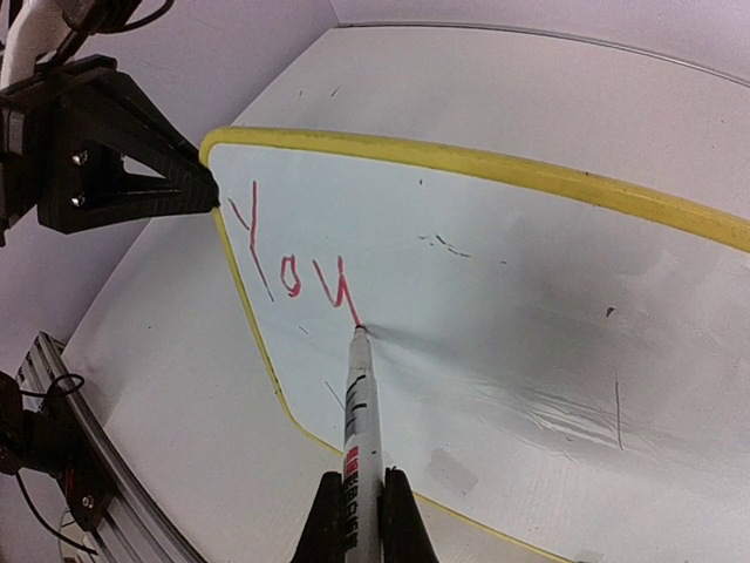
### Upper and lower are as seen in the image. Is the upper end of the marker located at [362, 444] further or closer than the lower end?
further

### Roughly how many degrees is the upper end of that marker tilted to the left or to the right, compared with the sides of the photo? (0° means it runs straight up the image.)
0°

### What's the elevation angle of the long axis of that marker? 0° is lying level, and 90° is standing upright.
33°

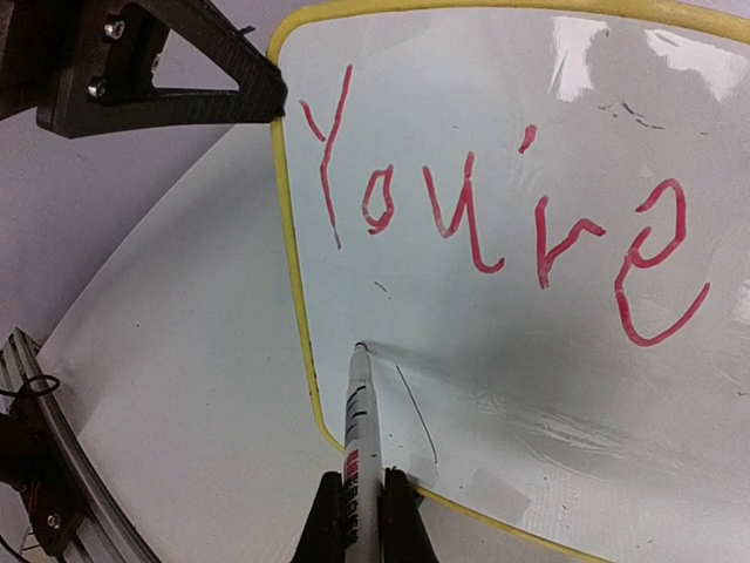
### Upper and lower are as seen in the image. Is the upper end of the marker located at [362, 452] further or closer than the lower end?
further

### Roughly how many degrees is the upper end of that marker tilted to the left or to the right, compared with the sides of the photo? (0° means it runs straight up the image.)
1° left

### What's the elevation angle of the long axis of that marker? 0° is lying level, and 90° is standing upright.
36°

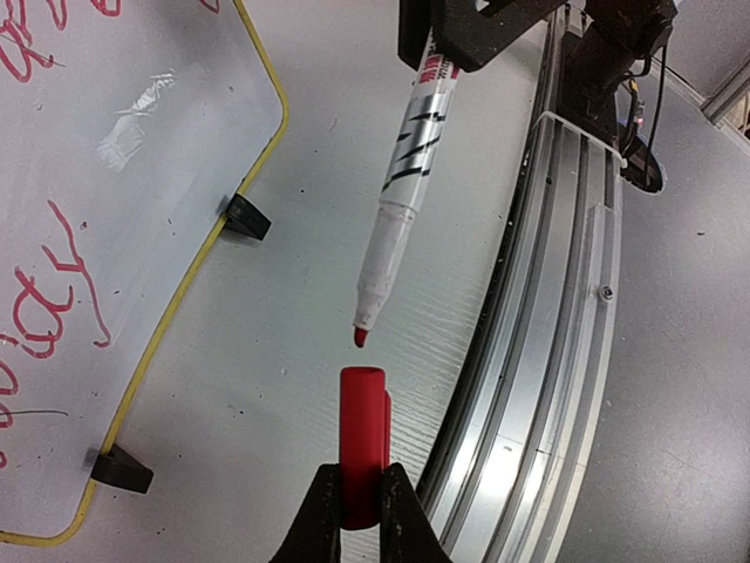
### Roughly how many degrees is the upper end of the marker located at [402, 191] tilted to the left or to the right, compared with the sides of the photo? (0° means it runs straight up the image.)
16° right

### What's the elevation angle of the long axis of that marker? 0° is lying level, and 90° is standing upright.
25°

